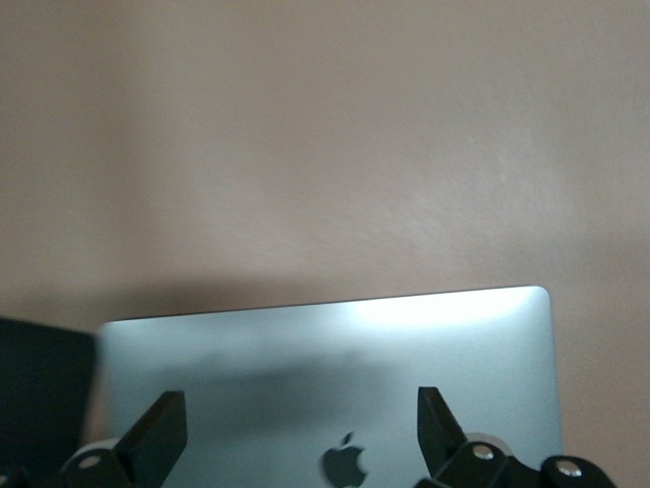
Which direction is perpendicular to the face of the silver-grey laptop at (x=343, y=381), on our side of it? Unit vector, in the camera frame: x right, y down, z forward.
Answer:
x=0.03, y=-0.04, z=-1.00
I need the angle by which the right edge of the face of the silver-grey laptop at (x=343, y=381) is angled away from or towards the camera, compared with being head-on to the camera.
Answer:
away from the camera by 4 degrees
